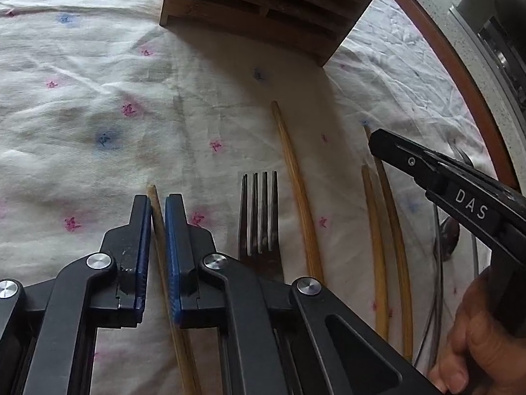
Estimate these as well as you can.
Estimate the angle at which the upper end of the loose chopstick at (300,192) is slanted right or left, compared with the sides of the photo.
13° left.
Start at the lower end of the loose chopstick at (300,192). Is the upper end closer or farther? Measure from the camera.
Farther.
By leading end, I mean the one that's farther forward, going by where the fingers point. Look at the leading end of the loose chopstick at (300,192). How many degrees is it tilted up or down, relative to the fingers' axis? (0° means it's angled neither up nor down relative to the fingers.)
44° up.
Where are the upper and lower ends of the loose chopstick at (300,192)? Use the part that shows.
(274,101) and (317,285)
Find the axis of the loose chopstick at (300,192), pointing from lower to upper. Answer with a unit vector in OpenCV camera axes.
x=-0.21, y=-0.95, z=0.25
